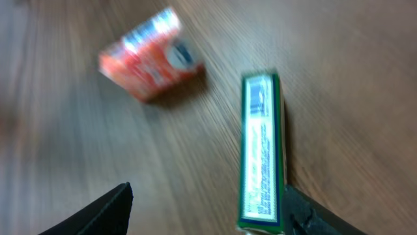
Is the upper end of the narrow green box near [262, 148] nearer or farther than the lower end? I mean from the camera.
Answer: farther
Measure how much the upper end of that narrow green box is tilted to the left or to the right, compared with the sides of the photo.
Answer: 1 deg to the right
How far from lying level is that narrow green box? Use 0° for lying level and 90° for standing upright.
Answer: 1 deg
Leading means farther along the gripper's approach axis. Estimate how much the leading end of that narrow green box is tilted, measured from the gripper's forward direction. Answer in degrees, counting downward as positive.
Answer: -46
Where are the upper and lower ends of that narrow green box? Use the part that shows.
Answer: [264, 70] and [261, 233]
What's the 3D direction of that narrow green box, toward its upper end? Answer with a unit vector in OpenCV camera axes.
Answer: [0.10, -0.94, 0.33]
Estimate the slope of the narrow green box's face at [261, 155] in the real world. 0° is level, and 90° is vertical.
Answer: 3 deg
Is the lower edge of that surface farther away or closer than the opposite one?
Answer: closer
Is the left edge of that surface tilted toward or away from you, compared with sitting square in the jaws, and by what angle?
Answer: 23 deg away from me
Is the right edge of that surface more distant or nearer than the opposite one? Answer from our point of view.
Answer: nearer
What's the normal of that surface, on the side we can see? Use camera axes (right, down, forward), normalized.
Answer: [-0.38, -0.34, -0.86]
